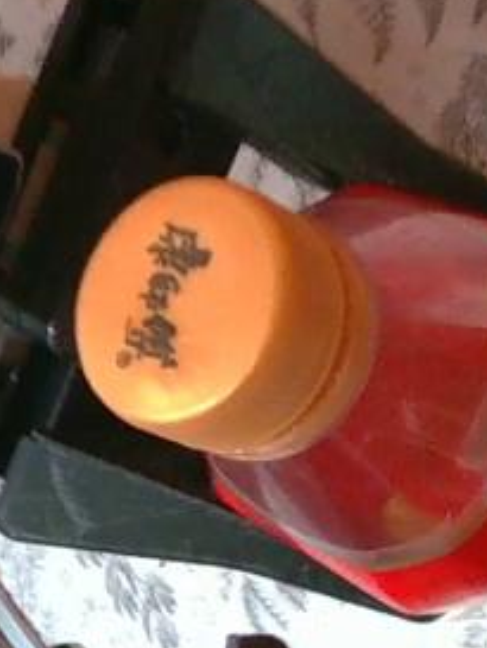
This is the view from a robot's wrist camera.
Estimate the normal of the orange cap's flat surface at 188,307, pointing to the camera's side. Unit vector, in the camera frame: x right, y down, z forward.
(-0.42, -0.16, -0.89)
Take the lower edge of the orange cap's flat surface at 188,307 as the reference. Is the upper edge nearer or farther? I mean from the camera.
Farther.
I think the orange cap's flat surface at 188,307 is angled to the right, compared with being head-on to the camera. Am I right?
No.
